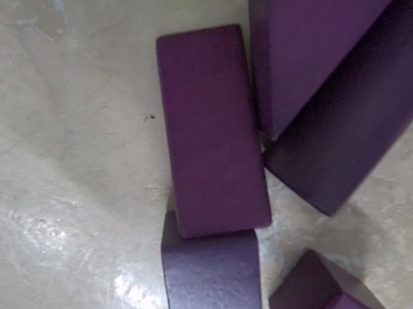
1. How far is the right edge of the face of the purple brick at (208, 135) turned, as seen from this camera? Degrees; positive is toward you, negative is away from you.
5
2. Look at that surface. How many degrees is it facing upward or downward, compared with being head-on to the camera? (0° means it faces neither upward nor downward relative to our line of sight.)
10 degrees up
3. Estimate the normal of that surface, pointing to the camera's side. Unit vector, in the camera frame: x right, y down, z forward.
[-0.09, -0.11, -0.99]
